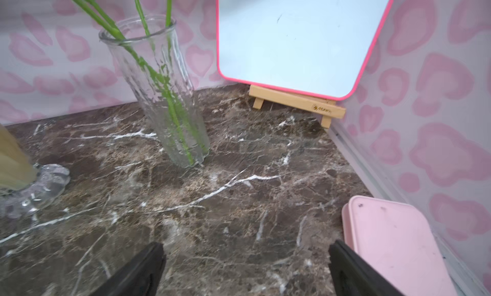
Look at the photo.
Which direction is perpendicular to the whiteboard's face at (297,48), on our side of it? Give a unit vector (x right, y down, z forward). (-0.31, 0.51, -0.80)
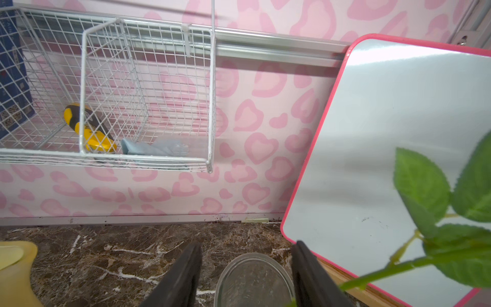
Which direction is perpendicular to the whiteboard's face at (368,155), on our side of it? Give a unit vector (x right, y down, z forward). (-0.42, 0.26, -0.87)
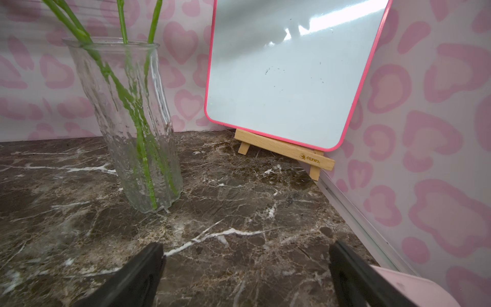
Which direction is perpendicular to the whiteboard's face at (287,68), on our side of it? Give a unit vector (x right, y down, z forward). (-0.27, 0.25, -0.93)
